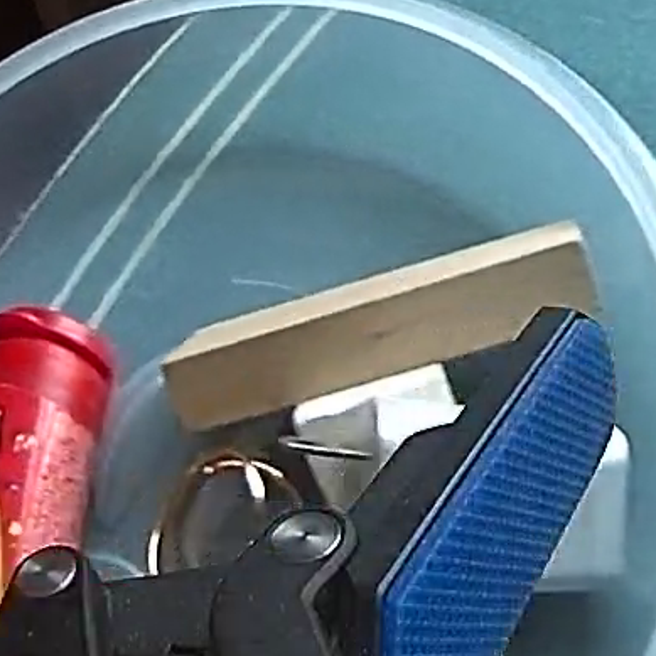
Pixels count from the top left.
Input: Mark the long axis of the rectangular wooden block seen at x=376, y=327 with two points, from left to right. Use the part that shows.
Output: x=167, y=393 and x=589, y=257
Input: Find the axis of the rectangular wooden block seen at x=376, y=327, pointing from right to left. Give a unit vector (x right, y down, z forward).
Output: x=-0.91, y=0.31, z=0.26
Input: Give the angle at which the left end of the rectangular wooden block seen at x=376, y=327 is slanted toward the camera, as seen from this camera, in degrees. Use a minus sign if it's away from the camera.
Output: -13
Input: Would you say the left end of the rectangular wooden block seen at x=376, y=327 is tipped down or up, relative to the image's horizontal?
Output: Down
